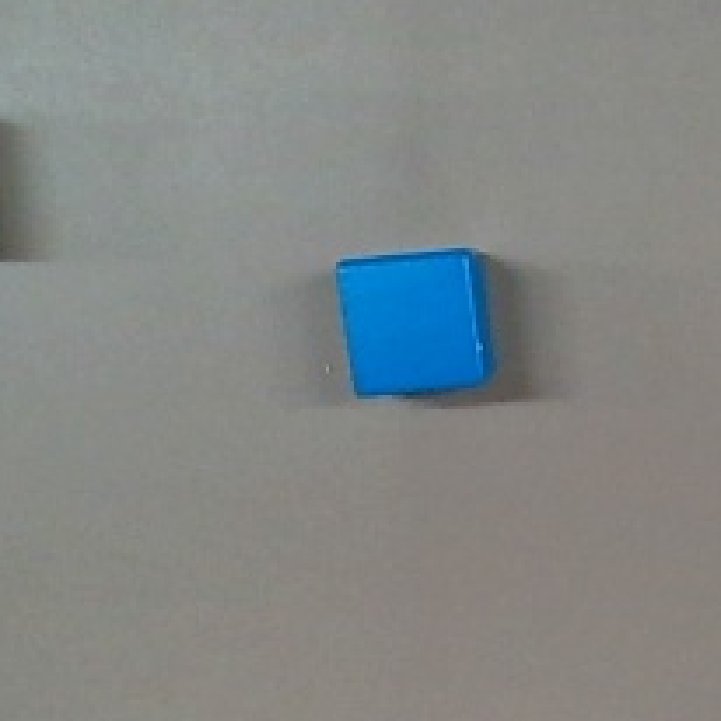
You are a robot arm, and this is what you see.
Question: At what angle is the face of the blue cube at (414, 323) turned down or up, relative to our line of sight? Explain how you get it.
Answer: Normal (right, down, forward): (-0.20, 0.11, -0.97)
Result: Down by 5 degrees.

